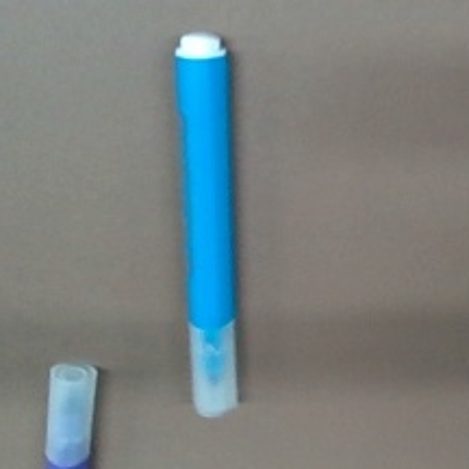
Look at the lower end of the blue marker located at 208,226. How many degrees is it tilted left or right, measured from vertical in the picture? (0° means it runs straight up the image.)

2° right

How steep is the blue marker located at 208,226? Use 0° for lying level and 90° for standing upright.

1°

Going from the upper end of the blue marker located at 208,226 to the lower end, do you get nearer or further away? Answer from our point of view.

further away

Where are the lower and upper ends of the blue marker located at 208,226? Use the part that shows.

217,415 and 200,33

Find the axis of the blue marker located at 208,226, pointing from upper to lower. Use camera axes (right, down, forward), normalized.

(0.03, 0.94, 0.34)

